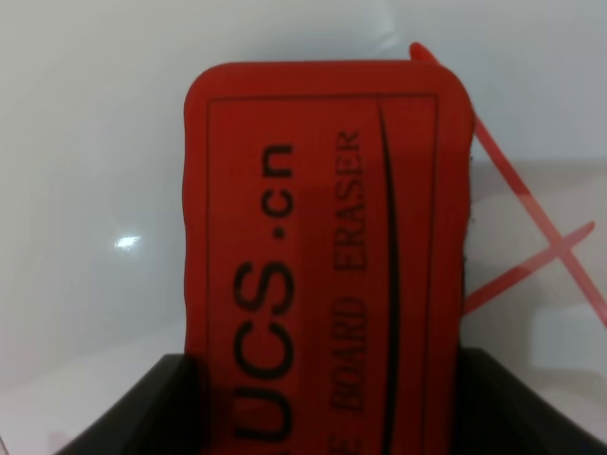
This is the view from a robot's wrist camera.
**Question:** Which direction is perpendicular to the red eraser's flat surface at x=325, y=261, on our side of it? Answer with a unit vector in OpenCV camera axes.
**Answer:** x=-0.11, y=0.05, z=-0.99

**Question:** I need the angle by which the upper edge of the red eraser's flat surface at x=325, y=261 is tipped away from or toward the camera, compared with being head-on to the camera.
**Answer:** 6° toward

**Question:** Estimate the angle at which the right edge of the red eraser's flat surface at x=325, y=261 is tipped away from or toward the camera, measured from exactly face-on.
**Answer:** 4° toward

